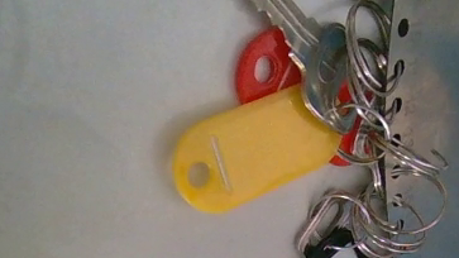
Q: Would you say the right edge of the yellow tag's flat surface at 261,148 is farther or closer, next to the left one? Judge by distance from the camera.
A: Farther
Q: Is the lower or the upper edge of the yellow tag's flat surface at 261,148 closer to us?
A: Upper
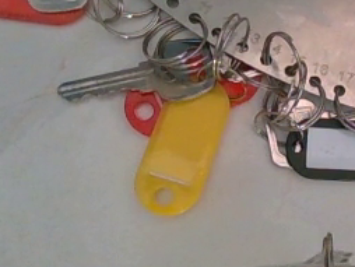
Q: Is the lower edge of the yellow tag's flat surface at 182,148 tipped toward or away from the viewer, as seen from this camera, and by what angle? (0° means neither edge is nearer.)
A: Toward by 3°
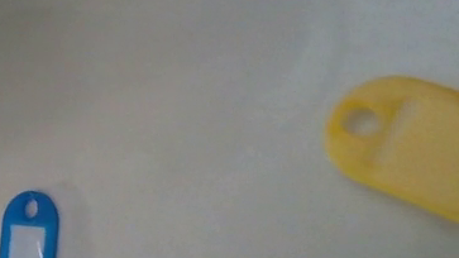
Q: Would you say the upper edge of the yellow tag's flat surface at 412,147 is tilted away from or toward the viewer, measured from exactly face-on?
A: Away
